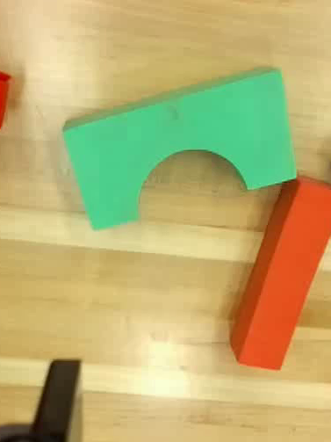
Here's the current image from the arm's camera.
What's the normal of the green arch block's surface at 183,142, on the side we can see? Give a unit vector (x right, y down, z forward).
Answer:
[0.10, 0.27, -0.96]
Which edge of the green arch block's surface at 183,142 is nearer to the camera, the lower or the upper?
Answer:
the upper edge
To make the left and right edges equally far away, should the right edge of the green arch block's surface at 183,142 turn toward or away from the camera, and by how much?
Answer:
turn it toward the camera by 7°
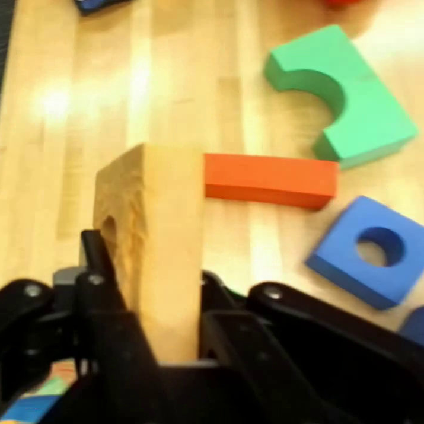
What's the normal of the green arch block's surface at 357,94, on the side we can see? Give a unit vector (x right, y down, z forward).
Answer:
[0.08, -0.34, -0.94]
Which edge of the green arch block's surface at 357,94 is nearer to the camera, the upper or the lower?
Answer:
the lower edge
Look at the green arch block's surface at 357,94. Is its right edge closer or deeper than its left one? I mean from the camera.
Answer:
deeper
